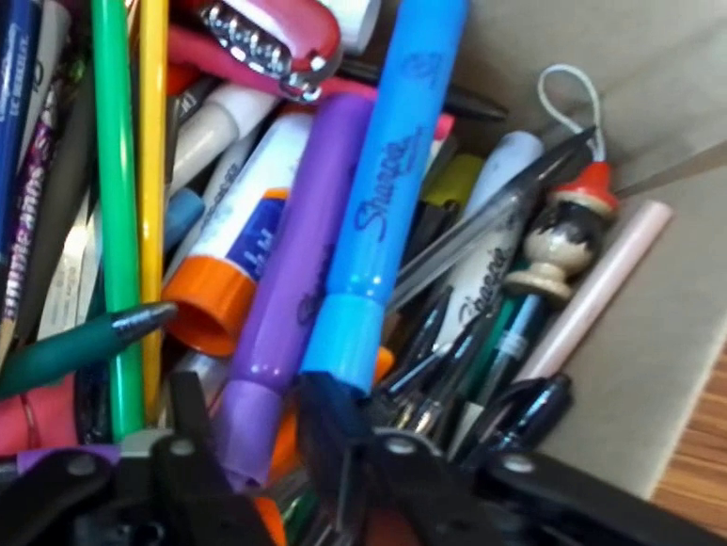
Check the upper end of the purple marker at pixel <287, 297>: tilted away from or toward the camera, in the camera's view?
Away from the camera
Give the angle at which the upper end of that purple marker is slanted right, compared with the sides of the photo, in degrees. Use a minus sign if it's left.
18
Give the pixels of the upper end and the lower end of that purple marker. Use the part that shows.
<352, 94> and <226, 485>
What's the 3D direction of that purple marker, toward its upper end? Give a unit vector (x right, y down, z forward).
x=0.22, y=-0.85, z=0.48
